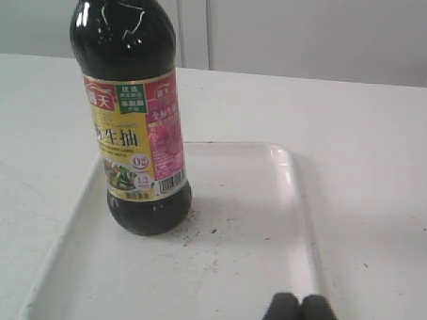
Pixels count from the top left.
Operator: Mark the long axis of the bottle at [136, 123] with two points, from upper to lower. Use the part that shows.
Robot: [120, 0] and [151, 234]
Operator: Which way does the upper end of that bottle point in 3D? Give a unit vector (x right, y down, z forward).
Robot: (-0.01, -0.87, -0.50)
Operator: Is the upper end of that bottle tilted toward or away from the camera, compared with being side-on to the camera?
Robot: Toward.
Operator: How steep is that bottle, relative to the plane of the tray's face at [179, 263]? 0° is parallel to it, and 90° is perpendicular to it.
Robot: 89°.
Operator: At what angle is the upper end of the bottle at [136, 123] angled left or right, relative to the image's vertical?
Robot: 7° left.
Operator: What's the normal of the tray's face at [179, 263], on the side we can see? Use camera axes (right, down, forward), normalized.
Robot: (-0.03, -0.86, -0.51)
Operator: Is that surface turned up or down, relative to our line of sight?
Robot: Up.
